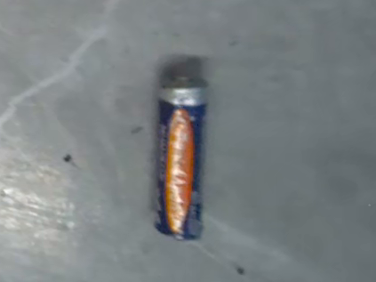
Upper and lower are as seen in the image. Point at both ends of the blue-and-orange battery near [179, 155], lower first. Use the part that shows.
[177, 238] and [182, 75]
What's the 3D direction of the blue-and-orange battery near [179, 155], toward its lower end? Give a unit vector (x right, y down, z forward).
(-0.08, 0.92, 0.37)
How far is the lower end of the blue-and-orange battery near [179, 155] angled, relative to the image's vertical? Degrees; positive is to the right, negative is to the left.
-2
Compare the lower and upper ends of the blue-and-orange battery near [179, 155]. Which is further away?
Lower
